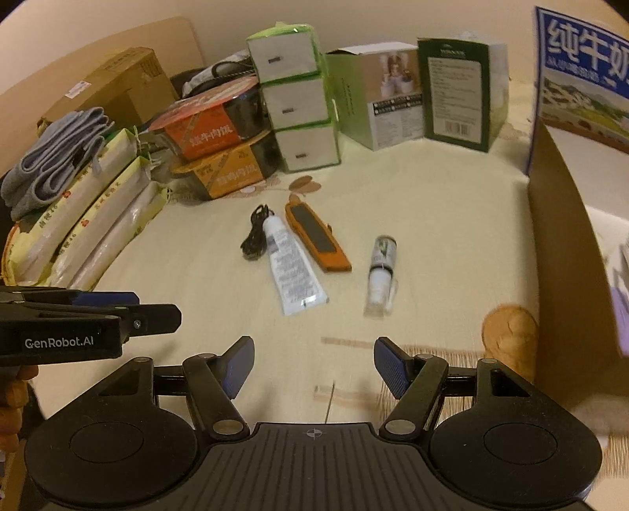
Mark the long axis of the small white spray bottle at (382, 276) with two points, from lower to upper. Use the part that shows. (377, 317) and (386, 235)
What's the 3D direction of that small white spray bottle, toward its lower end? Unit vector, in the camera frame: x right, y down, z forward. x=-0.21, y=0.82, z=-0.53
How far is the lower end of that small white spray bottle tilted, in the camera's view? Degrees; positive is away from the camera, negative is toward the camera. -31
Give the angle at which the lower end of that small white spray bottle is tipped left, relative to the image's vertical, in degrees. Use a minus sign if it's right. 6
